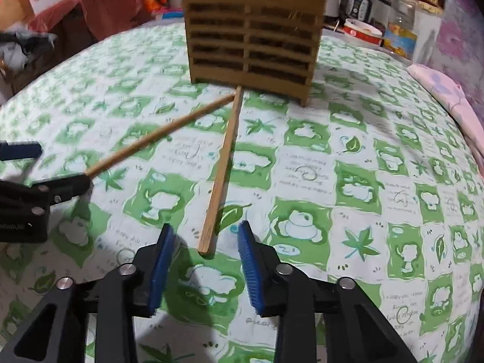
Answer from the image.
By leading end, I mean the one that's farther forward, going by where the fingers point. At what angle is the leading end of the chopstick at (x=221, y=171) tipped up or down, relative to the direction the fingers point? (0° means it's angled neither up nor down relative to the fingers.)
37° up
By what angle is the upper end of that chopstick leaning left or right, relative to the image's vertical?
13° right
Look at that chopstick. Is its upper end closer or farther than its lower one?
farther
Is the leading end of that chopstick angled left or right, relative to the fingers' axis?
right
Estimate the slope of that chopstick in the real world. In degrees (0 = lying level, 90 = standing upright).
1°
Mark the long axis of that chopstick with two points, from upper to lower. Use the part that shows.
(x=240, y=85) and (x=201, y=255)
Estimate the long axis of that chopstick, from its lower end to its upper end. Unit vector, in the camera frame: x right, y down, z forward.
(0.12, -0.79, 0.61)
